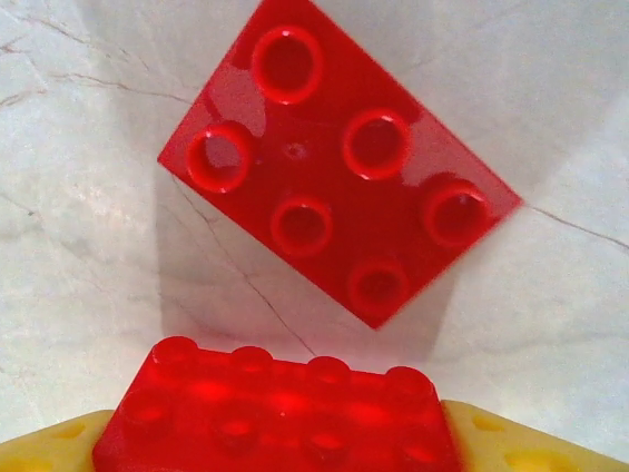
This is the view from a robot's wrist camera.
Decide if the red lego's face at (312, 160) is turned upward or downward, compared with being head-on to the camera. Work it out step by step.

Normal (right, down, forward): (0.00, 0.36, -0.93)
Result: Downward.

